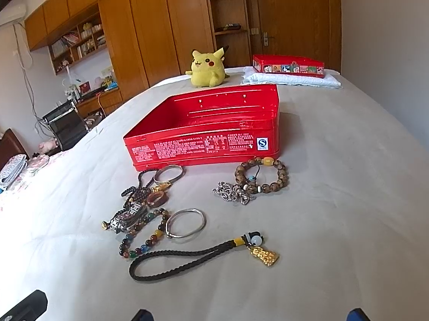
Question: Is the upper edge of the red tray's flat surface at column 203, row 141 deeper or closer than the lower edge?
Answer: Closer.

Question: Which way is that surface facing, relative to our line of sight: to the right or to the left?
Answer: Left.

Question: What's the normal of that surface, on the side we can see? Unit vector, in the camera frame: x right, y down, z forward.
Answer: [-0.20, 0.50, -0.84]

